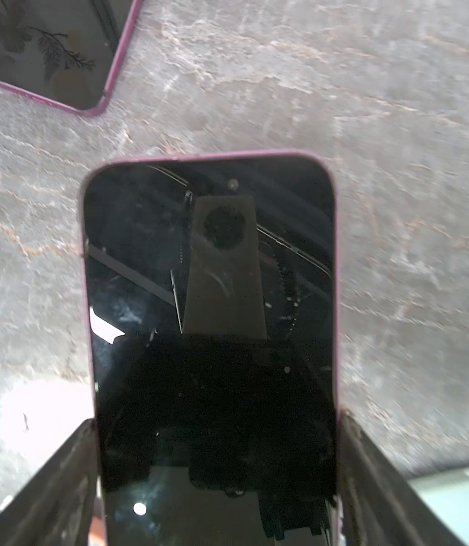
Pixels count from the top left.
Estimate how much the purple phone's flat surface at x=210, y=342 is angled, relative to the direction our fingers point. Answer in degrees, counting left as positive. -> 1
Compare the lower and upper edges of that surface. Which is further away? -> Lower
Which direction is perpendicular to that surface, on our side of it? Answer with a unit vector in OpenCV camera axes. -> x=0.05, y=0.08, z=-1.00
